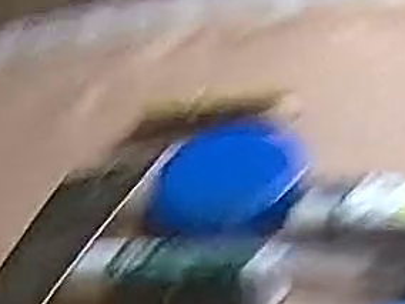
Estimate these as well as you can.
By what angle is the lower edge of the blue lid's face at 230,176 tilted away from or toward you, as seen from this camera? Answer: toward me by 52 deg
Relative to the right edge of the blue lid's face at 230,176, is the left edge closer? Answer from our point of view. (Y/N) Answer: N
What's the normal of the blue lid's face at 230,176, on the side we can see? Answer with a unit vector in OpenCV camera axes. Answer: (-0.15, -0.80, -0.58)
